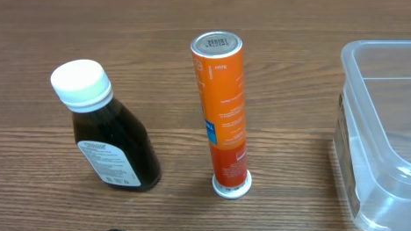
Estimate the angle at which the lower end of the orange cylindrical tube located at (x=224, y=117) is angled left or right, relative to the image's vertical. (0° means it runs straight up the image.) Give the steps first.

Ends: lower (x=234, y=198); upper (x=213, y=31)
Result: 7 degrees right.

